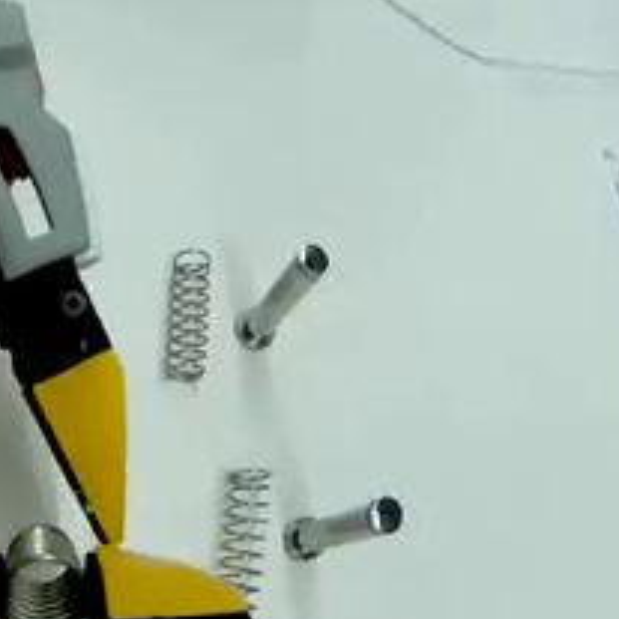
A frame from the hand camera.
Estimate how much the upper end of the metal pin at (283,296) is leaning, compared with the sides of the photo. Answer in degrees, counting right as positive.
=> 40
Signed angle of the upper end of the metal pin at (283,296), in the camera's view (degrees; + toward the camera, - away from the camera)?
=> 55
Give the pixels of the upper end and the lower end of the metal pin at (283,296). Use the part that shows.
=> (321,249) and (243,343)
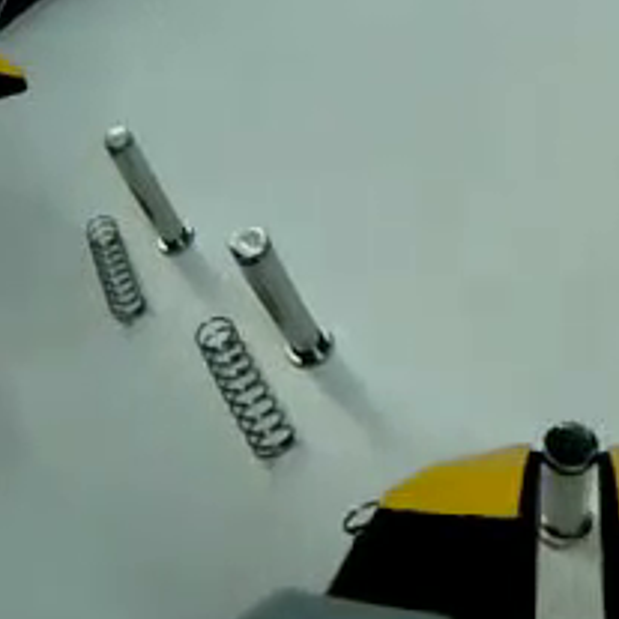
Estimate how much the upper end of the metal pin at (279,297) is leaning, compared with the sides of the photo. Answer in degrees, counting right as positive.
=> -31
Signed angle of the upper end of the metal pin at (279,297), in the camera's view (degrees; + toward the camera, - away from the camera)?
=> 51
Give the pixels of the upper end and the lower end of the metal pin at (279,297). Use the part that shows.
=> (242,231) and (319,362)
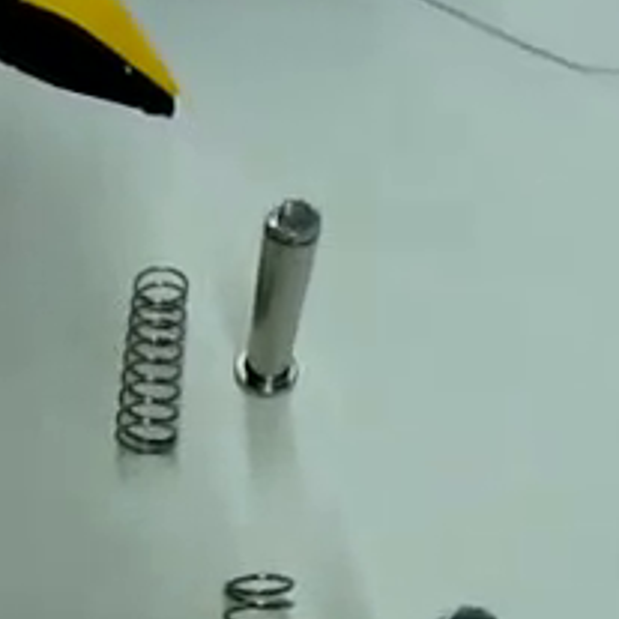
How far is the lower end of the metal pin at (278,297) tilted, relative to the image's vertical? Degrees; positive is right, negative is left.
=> -11
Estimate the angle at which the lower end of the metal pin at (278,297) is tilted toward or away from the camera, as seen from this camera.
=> 52° away
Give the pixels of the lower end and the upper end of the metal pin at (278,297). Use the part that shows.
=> (259,394) and (297,200)
